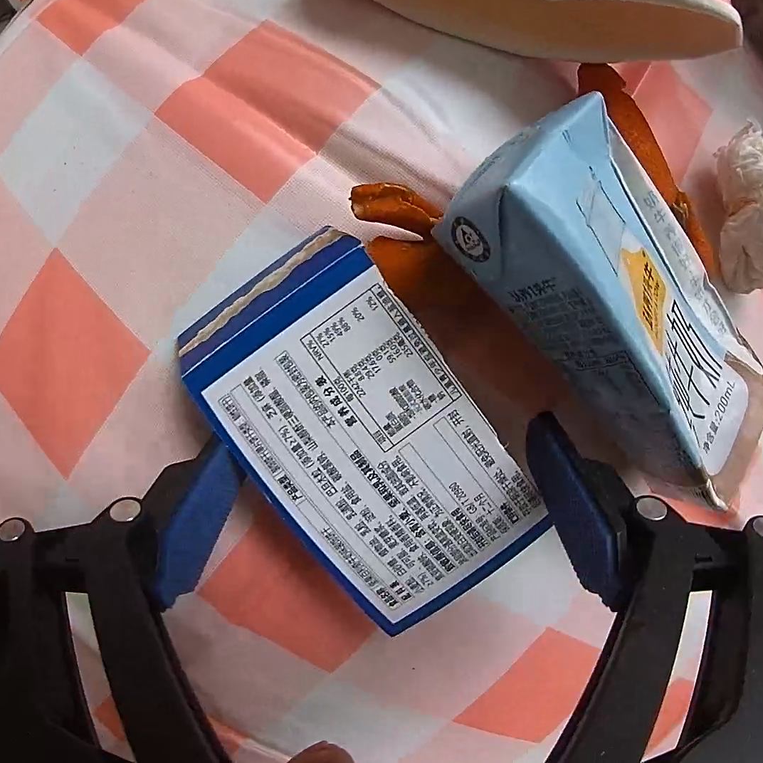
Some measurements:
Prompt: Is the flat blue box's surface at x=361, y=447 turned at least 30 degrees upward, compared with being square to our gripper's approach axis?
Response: No.

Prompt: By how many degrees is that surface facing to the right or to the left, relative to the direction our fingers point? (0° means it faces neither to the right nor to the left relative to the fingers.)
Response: Right by 5 degrees.

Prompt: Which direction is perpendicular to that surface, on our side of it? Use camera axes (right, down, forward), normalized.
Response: x=0.08, y=0.06, z=-0.99

